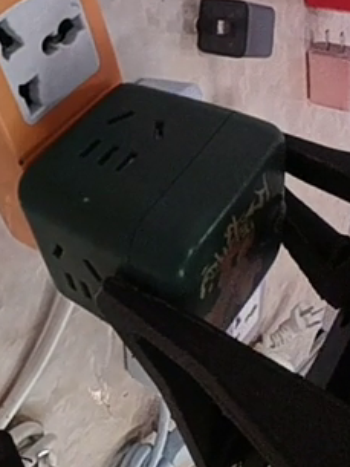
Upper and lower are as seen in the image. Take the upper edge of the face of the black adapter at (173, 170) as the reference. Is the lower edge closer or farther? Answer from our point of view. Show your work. Normal (right, down, forward): (-0.08, -0.60, -0.80)
Result: closer
